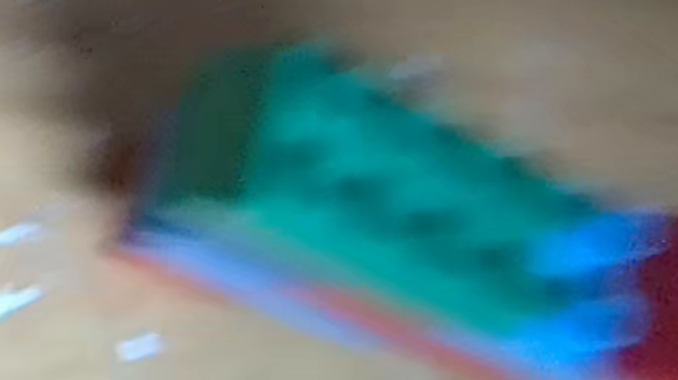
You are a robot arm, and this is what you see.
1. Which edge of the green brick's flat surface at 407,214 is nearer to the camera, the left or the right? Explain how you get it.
Normal (right, down, forward): (0.69, 0.00, -0.73)
Result: left
